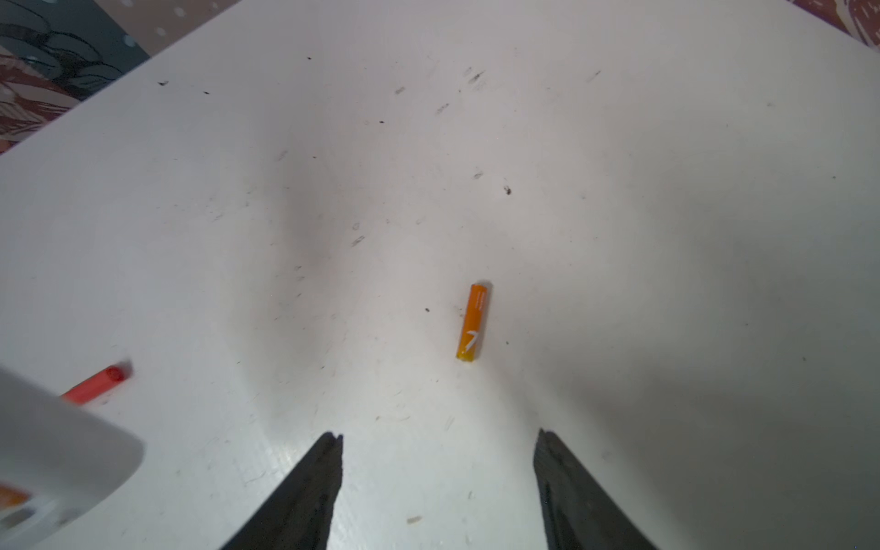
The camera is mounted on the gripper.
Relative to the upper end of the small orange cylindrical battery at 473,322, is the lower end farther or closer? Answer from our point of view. Closer.
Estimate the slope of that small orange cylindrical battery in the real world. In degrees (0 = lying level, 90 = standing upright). 1 degree.
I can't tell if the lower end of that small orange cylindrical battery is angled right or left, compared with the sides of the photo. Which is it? Left.
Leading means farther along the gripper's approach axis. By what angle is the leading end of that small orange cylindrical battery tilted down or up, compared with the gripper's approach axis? Up by 46 degrees.
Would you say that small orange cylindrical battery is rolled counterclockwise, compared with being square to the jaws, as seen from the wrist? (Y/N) N
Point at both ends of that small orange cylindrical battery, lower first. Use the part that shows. 464,361 and 480,284
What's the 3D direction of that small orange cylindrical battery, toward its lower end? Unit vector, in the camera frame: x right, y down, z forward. [-0.25, 0.93, -0.28]
